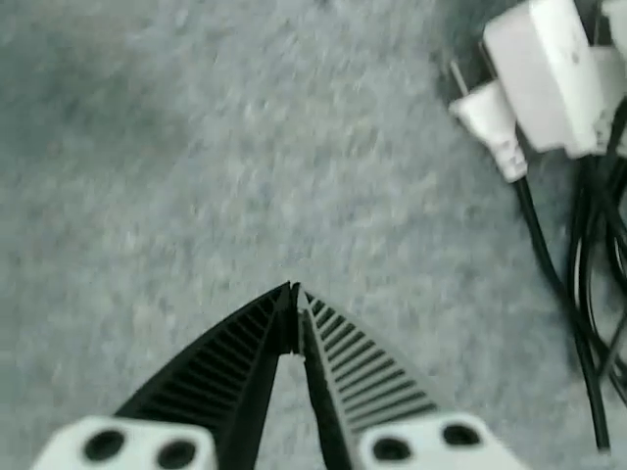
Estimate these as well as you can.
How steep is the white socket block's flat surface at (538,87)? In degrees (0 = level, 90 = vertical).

42°

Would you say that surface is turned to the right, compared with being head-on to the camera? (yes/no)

no

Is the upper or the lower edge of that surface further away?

lower

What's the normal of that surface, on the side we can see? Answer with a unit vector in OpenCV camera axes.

x=-0.58, y=0.54, z=-0.61

